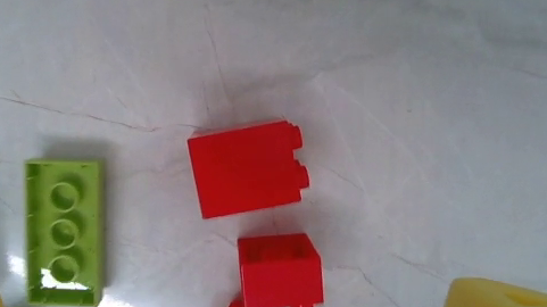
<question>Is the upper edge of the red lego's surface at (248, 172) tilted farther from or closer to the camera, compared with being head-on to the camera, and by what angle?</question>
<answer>Closer to the camera by 8 degrees</answer>
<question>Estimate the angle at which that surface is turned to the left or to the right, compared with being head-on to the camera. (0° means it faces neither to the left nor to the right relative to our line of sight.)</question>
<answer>To the right by 3 degrees</answer>
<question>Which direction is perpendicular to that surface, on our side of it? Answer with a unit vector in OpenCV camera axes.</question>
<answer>x=0.11, y=0.10, z=-0.99</answer>
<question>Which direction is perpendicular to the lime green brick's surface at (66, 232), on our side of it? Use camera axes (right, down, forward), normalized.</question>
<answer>x=0.12, y=0.13, z=-0.98</answer>
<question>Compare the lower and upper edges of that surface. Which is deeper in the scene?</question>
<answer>The lower edge</answer>
